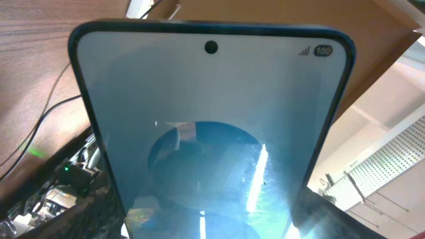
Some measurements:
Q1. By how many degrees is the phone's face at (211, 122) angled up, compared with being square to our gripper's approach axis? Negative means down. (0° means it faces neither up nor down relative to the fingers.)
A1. -3

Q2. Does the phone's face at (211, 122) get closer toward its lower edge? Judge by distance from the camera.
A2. no

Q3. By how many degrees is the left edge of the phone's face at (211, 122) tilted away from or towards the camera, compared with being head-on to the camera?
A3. 0 deg

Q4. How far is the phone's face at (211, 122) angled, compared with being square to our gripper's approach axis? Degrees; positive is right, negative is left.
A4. 0

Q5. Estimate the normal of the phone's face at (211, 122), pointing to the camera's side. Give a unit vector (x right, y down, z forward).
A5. (0.00, 0.48, -0.87)

